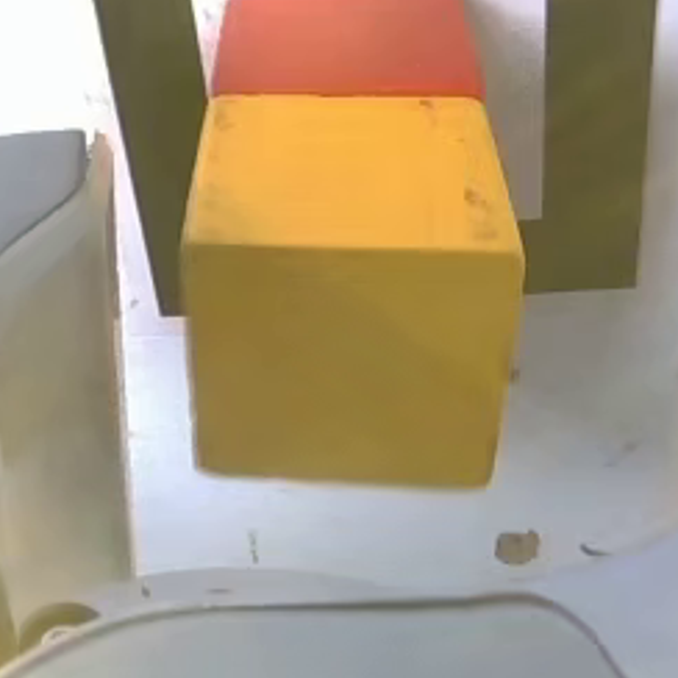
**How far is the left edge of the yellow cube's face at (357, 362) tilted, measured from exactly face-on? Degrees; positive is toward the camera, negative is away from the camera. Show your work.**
Normal (right, down, forward): [0.02, 0.60, -0.80]
Result: 3

